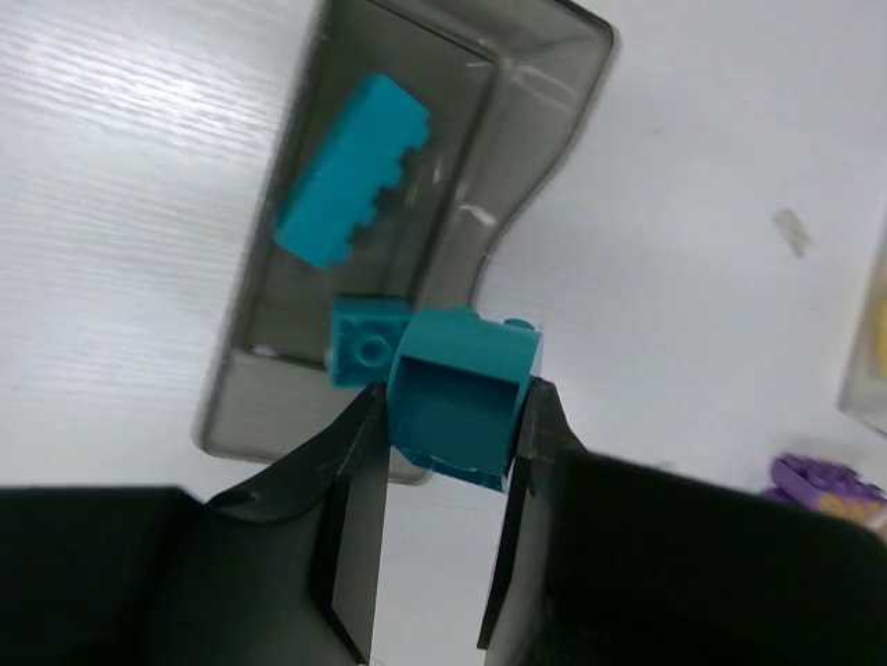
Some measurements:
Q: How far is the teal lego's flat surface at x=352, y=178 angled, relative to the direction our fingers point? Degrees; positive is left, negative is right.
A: -16
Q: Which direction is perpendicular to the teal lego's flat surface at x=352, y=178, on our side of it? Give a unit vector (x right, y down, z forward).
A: (0.23, 0.35, -0.91)
